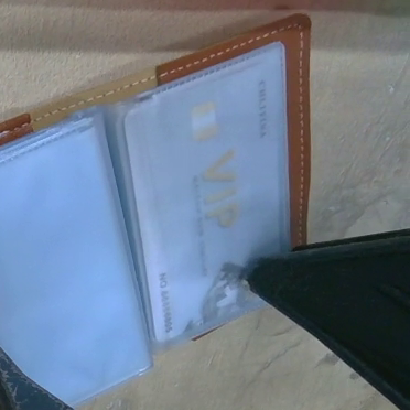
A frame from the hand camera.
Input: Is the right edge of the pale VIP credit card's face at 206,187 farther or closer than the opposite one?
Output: farther
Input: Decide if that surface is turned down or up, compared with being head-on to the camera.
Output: down
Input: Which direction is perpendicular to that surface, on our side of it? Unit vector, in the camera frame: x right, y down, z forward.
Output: (0.70, 0.20, -0.69)
